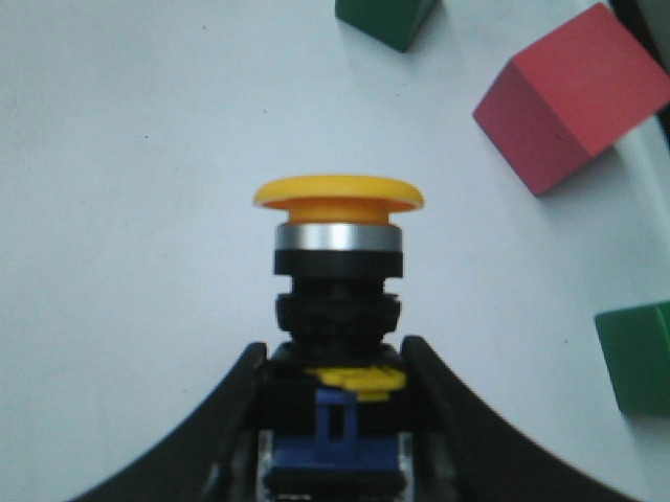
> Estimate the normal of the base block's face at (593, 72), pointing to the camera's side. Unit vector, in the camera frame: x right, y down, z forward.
x=0.06, y=-0.23, z=-0.97
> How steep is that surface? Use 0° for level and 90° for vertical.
2 degrees
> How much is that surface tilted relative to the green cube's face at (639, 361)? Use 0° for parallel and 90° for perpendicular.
89 degrees
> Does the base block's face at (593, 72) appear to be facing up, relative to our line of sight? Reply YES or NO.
YES
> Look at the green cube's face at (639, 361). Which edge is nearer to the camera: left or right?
the right edge
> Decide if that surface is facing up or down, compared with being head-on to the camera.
down
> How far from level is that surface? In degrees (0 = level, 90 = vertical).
90 degrees
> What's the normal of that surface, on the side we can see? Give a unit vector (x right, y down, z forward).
x=-0.98, y=0.13, z=-0.12
